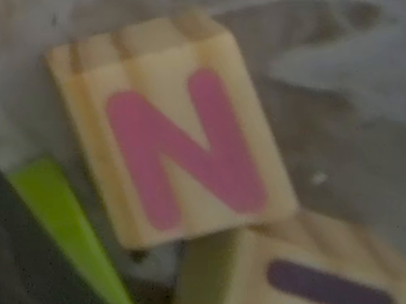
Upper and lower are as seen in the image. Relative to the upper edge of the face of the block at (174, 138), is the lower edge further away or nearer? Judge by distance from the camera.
Further away
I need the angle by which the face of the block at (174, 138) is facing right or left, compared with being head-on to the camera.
Right by 22°
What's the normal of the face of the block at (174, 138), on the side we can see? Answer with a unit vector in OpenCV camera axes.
(0.36, 0.42, -0.83)
